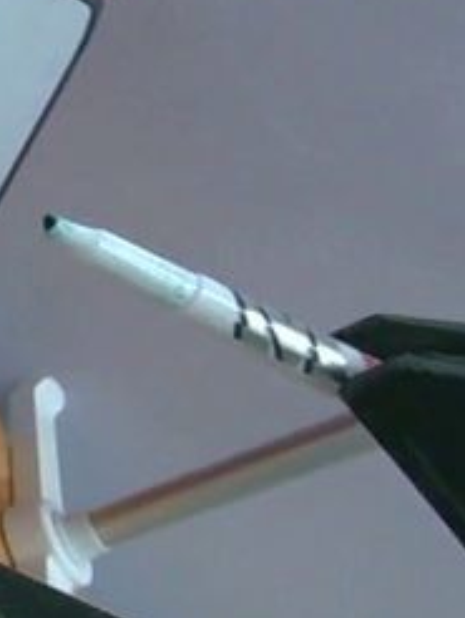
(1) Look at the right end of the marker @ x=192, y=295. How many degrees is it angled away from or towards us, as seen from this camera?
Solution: away from us by 19 deg
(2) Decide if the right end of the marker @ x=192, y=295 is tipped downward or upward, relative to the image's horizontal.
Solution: downward
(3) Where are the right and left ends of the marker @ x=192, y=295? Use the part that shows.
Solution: x=362, y=380 and x=43, y=220
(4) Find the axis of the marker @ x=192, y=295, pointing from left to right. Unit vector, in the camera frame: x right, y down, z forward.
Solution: x=0.80, y=0.48, z=0.35
